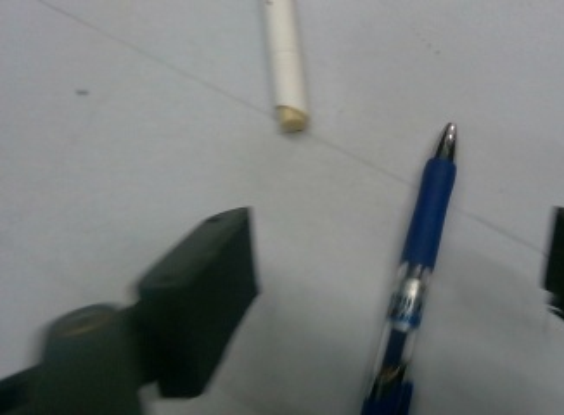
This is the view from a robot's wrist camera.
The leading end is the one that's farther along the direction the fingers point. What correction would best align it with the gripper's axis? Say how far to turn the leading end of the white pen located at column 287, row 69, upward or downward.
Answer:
Turn it down by 59°
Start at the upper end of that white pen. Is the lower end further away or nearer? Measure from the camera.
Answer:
Nearer
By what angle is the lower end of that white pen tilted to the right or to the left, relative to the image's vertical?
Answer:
Right by 7°
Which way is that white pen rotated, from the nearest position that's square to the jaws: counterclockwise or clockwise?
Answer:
CCW
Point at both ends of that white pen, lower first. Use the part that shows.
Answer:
column 294, row 131 and column 278, row 0
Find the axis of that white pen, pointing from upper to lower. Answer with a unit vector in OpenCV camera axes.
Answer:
x=0.11, y=0.96, z=-0.27
